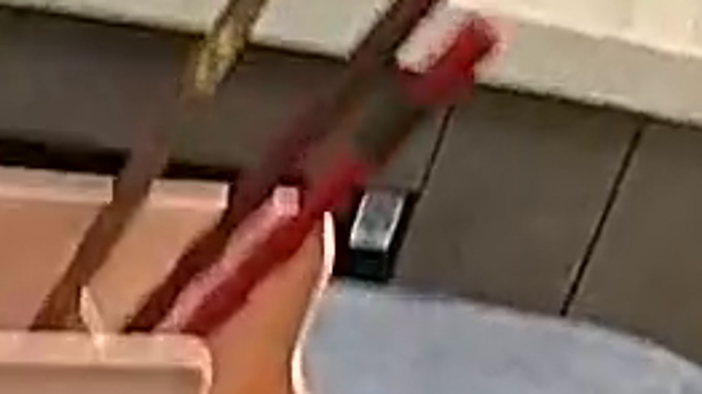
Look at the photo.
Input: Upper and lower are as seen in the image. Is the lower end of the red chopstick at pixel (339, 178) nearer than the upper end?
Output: No
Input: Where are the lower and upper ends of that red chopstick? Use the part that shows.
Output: (188, 330) and (489, 25)
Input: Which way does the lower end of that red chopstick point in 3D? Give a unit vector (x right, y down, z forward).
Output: x=-0.68, y=0.67, z=0.28
